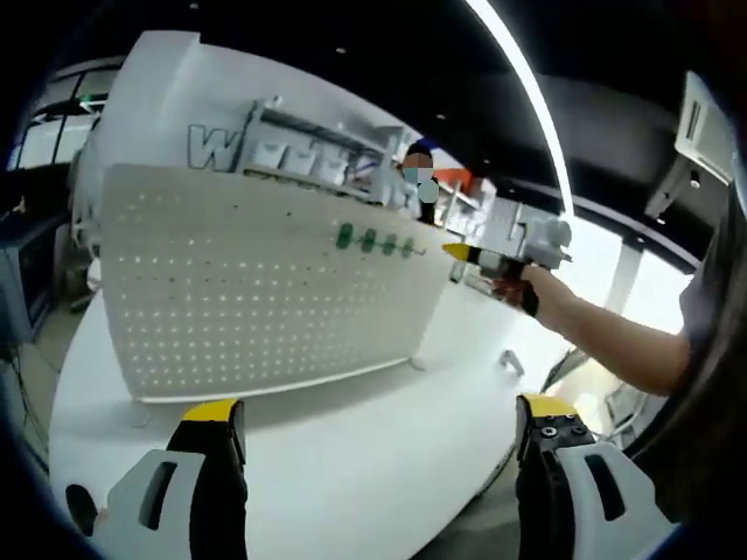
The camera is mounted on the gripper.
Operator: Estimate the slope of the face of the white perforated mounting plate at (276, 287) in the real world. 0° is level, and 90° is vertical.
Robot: 90 degrees
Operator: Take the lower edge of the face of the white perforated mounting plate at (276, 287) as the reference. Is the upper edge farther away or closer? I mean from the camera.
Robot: closer
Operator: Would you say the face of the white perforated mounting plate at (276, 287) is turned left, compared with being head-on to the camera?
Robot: no
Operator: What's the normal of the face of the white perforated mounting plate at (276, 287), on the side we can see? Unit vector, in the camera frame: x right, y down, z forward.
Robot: (0.60, 0.39, -0.70)
